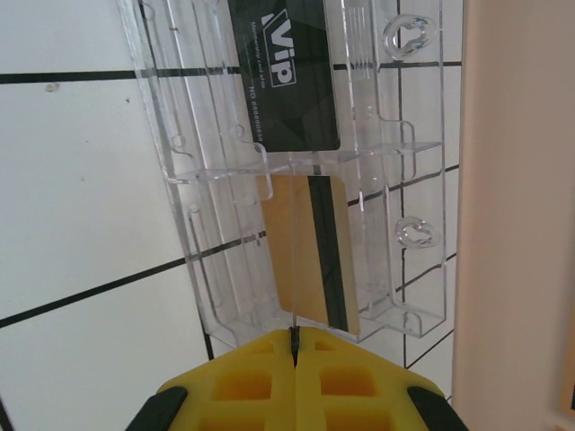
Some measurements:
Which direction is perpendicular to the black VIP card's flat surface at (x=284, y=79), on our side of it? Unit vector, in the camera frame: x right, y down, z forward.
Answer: [-0.64, 0.34, -0.68]
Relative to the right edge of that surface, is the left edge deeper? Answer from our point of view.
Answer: Yes.
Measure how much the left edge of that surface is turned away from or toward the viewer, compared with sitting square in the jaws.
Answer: Away by 40°.
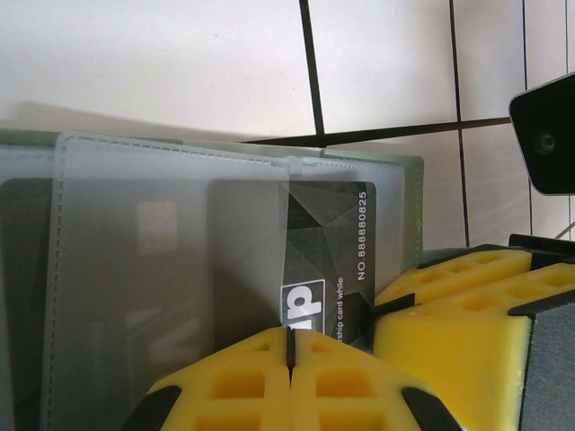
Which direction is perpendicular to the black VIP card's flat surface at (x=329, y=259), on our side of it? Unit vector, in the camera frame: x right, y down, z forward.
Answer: [0.60, 0.02, -0.80]
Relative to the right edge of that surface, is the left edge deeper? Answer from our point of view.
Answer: No.
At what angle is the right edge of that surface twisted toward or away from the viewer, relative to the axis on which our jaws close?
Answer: Away by 37°.
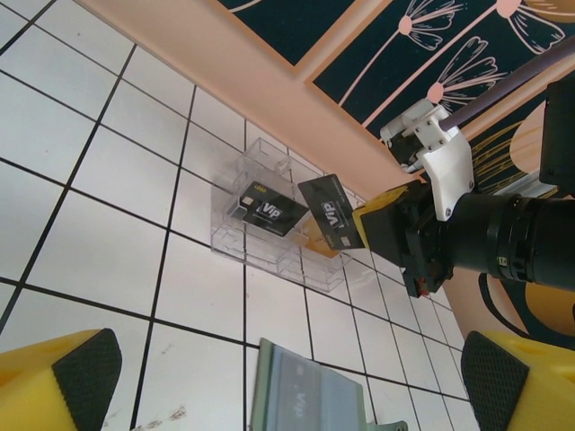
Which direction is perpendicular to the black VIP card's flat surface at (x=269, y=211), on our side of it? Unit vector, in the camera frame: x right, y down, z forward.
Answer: [0.26, 0.64, -0.72]
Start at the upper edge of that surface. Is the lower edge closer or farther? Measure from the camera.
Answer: Farther.
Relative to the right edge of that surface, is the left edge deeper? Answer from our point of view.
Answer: No.
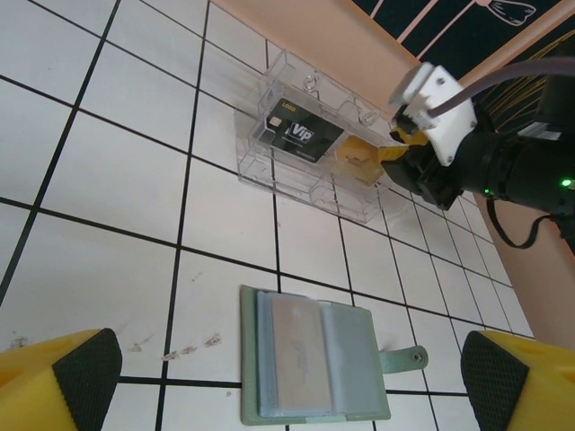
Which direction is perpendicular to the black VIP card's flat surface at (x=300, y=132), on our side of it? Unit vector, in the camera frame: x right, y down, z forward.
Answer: [0.24, 0.73, -0.64]
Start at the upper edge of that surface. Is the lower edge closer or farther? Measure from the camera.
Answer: Farther.
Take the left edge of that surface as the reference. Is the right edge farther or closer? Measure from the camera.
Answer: Farther.
